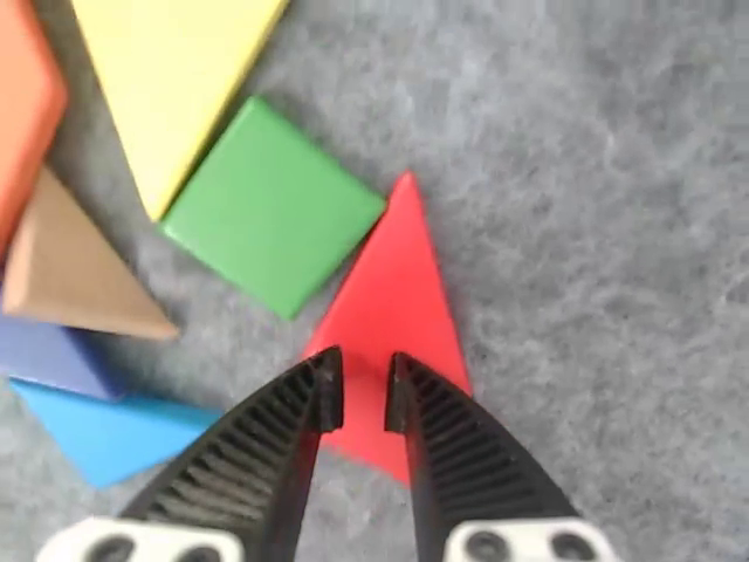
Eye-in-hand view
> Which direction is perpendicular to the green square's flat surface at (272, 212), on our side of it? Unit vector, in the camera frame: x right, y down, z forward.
x=0.04, y=0.35, z=-0.93
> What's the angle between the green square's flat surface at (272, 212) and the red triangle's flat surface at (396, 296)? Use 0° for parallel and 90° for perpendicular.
1°
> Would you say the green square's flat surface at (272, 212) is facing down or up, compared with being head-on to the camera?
down
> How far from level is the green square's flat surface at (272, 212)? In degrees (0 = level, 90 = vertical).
3°
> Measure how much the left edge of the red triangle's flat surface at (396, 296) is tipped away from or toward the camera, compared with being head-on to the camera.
4° toward
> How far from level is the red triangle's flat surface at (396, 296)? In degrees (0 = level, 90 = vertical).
2°
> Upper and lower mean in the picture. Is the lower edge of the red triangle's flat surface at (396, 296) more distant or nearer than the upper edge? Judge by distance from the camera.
more distant
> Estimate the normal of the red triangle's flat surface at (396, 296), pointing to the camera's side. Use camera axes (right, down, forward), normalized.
x=0.03, y=0.35, z=-0.94
